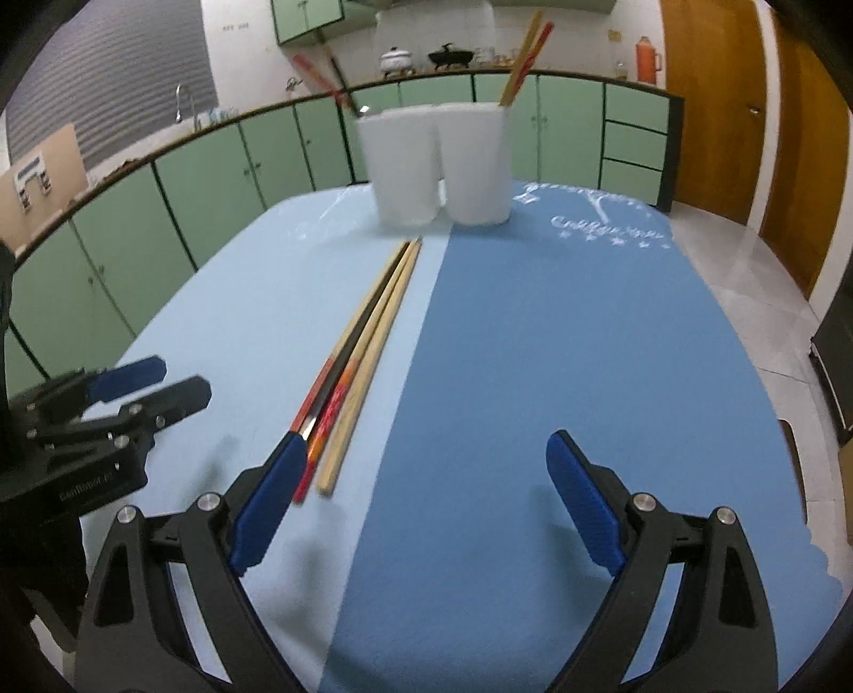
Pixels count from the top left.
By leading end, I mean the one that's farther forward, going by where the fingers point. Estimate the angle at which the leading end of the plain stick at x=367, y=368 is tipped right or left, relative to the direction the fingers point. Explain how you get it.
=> Ends: upper x=420, y=244; lower x=321, y=494
Axis, lower to upper (right, down, forward): (0.19, -0.71, 0.68)
Fingers: (0.00, -0.25, 0.97)
Result: 12° right.
